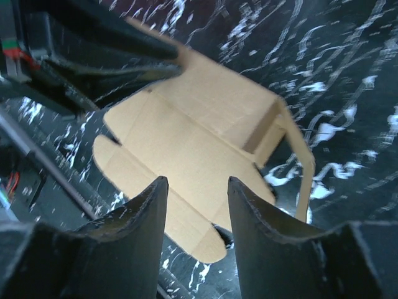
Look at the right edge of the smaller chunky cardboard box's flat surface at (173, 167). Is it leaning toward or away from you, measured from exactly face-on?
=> Toward me.
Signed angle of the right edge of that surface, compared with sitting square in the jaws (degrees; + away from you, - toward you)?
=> -23
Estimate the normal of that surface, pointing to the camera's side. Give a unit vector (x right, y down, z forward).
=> [-0.41, -0.04, -0.91]
